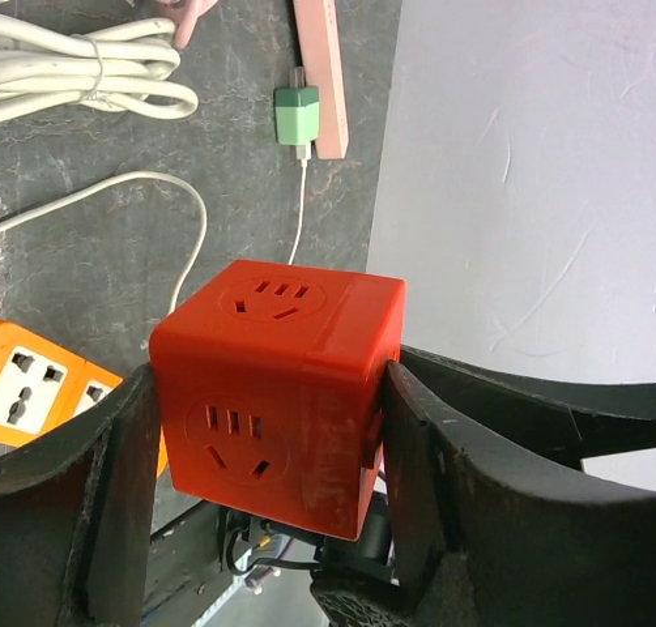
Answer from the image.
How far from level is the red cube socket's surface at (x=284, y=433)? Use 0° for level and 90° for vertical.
80 degrees.
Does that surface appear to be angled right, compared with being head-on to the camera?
No.
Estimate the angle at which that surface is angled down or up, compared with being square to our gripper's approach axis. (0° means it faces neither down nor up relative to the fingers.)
Up by 23 degrees.
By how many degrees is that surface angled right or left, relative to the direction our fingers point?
Left by 19 degrees.
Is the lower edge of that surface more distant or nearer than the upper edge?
More distant.
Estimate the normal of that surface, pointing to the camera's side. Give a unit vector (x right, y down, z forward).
[-0.22, 0.43, -0.87]
